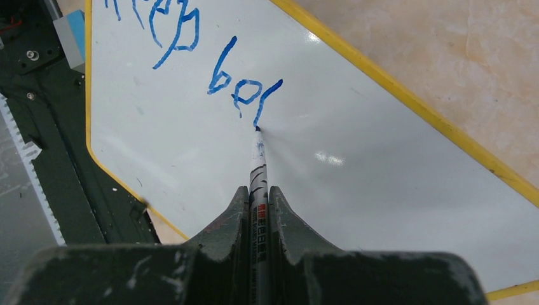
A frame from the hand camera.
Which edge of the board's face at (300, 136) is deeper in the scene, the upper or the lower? The lower edge
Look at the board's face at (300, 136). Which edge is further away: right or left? The left edge
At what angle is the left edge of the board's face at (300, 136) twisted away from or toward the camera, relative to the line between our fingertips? Away from the camera by 26 degrees
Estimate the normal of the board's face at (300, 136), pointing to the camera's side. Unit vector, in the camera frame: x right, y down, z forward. x=-0.44, y=0.50, z=-0.75
